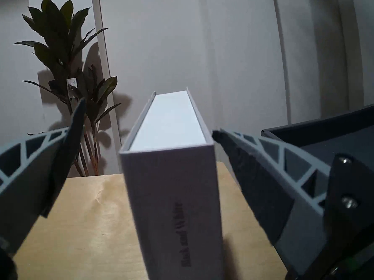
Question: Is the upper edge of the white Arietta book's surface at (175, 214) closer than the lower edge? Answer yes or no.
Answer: yes

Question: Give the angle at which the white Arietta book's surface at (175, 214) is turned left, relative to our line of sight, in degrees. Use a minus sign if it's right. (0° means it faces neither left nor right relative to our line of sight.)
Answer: 0

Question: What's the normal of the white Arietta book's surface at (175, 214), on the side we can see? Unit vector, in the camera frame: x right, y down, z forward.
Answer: [0.07, 0.38, -0.92]

